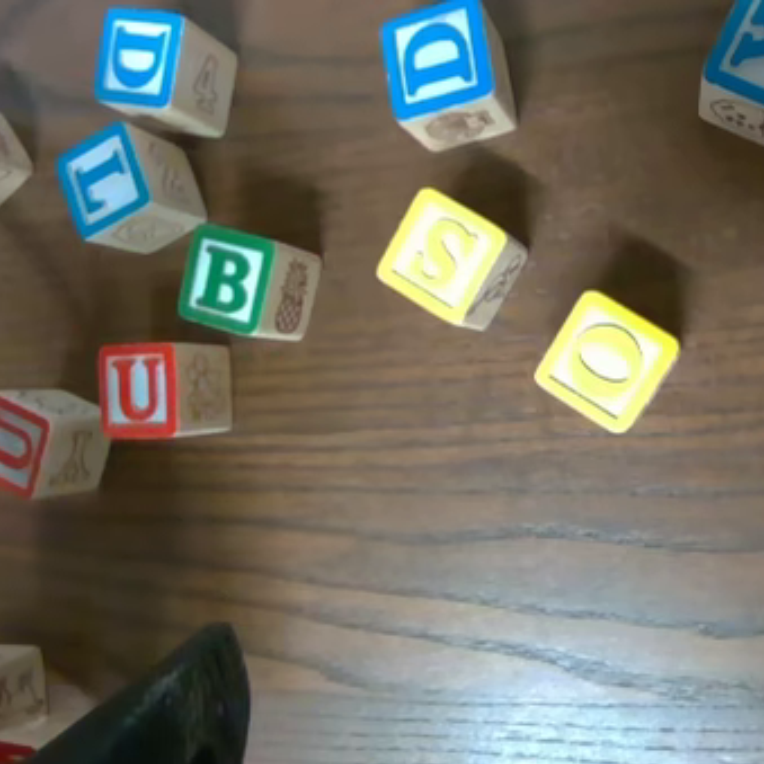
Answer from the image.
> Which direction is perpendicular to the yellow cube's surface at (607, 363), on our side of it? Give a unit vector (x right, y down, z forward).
[-0.41, 0.01, -0.91]
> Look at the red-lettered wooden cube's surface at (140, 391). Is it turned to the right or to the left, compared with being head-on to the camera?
to the left
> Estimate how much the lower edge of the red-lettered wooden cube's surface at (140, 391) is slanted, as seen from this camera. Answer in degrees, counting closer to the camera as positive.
-2
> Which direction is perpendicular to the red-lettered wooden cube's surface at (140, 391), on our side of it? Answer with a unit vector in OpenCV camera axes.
[-0.41, 0.01, -0.91]
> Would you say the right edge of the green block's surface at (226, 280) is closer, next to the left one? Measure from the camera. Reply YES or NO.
YES
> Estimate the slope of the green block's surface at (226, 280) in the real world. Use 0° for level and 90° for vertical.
0°
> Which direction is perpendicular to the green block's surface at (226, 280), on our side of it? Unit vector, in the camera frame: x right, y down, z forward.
[-0.40, 0.00, -0.92]
